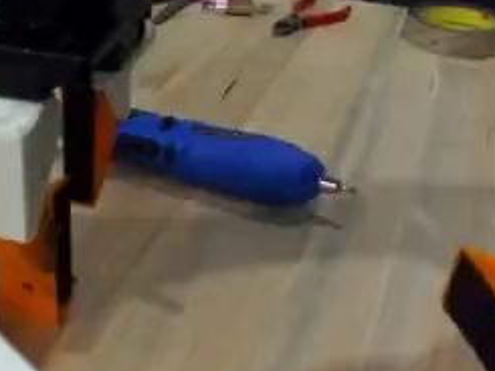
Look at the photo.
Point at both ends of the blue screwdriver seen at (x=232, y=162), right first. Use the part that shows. (x=353, y=193) and (x=117, y=133)
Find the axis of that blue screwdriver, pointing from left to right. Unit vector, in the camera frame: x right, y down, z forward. (0.94, 0.26, -0.22)
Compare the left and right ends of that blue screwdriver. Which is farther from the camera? The left end.
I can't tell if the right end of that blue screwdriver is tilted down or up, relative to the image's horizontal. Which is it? Down.
